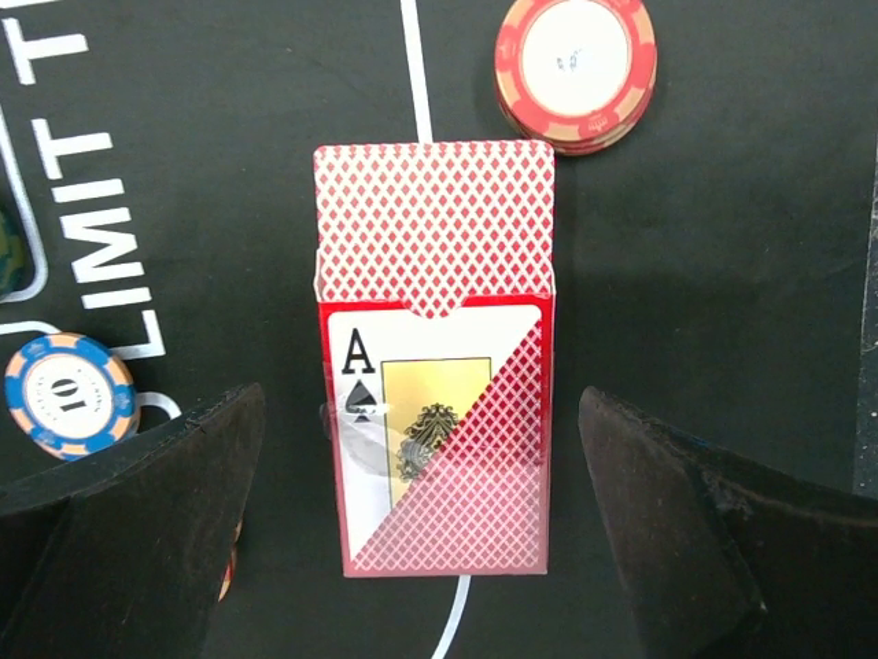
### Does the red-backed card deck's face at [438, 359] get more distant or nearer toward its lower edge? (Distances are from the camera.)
more distant

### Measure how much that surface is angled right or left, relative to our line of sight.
1° left

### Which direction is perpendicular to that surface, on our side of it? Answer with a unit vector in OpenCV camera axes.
(-0.01, 0.22, -0.98)

